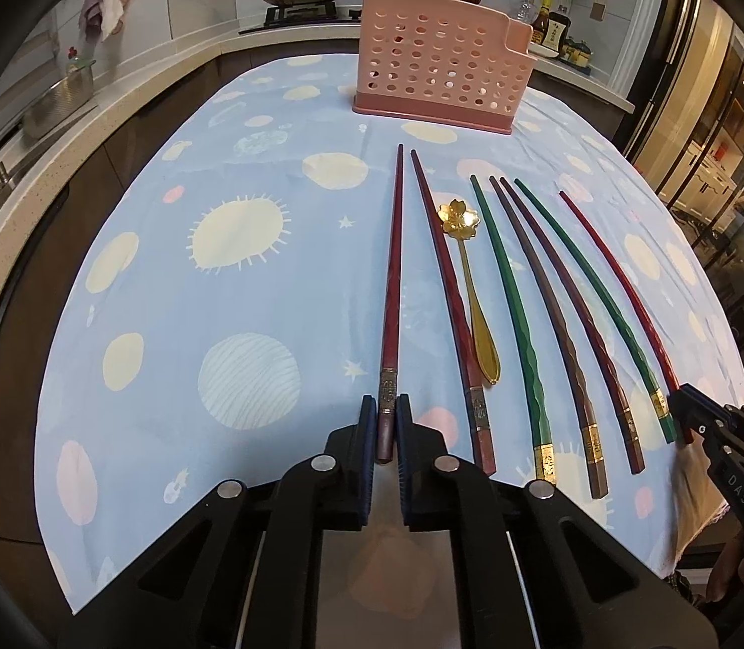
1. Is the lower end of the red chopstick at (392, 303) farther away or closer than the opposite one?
closer
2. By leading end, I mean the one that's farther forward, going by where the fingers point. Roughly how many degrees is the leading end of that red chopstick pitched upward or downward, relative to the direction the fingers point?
45° up
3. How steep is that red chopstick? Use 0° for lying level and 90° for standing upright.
0°
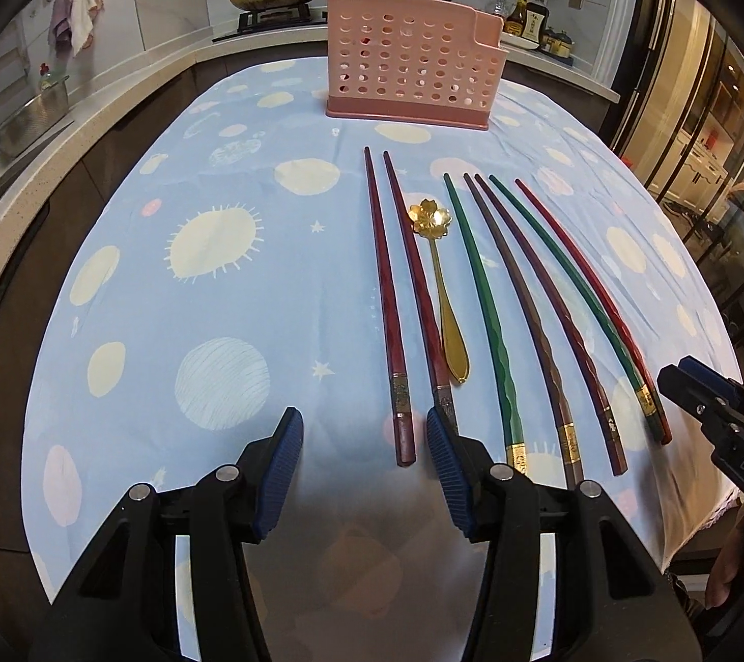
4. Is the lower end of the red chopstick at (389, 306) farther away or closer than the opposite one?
closer
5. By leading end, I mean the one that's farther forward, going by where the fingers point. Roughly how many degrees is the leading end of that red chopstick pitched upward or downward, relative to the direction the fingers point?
46° up
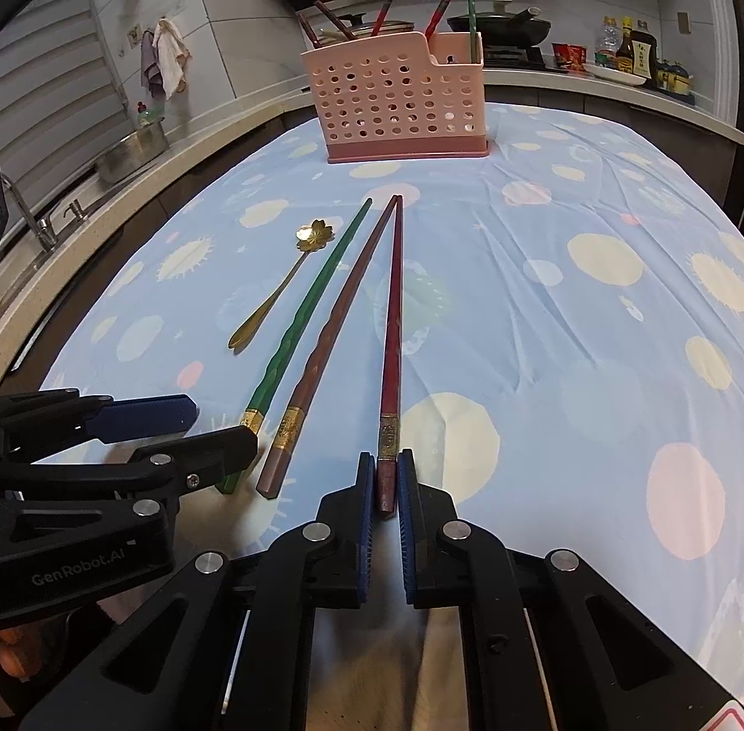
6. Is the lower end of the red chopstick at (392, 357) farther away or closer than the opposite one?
closer
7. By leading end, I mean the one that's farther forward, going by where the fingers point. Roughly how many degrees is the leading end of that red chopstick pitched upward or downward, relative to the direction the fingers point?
39° up
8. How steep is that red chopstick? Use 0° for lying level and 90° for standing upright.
1°
